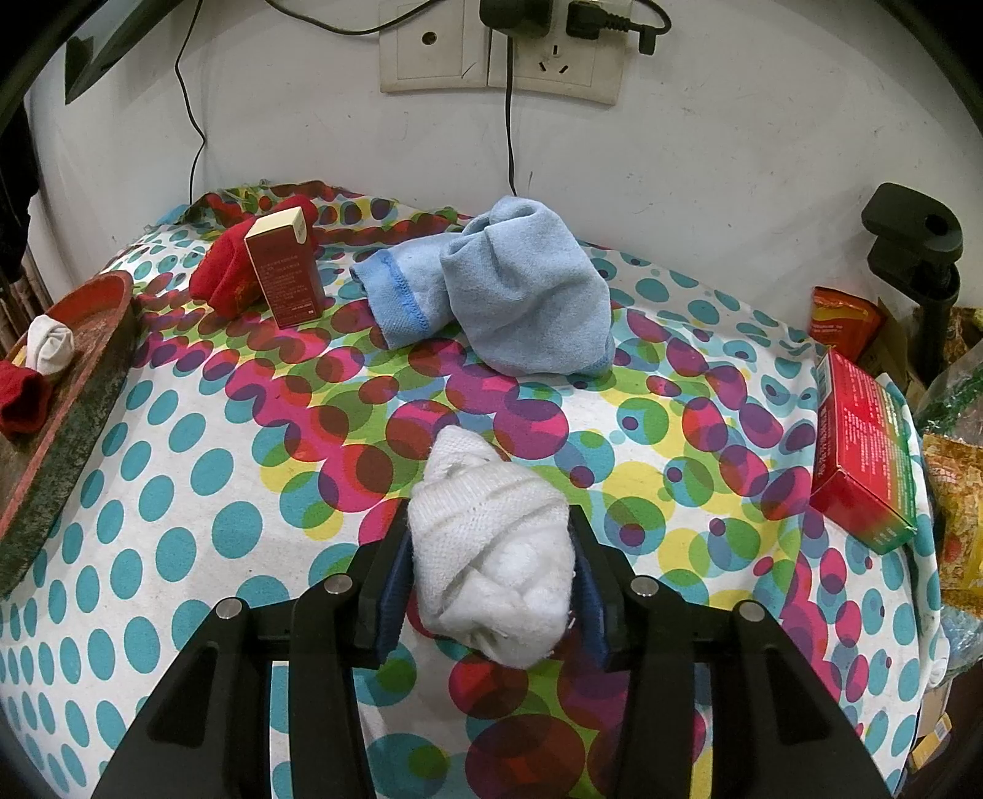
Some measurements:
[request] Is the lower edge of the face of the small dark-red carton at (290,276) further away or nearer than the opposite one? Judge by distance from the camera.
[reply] Further away.
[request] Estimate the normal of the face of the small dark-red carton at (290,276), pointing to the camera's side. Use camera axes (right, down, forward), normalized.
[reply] [0.32, 0.72, -0.61]
